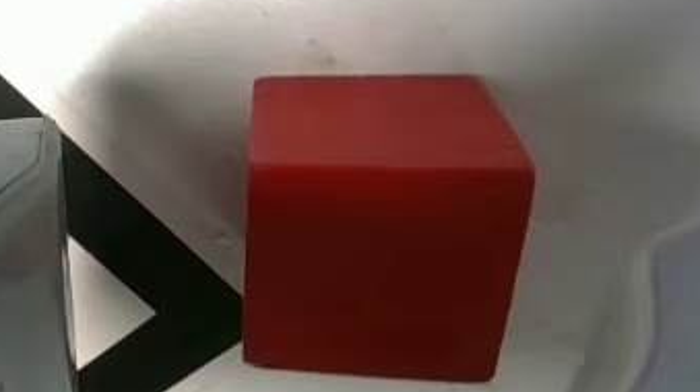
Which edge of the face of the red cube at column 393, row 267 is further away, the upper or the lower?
the lower edge
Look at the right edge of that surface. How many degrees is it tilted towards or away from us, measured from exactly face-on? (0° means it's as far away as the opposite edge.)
7 degrees away from us
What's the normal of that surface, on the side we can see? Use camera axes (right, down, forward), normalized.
x=0.07, y=0.42, z=-0.91
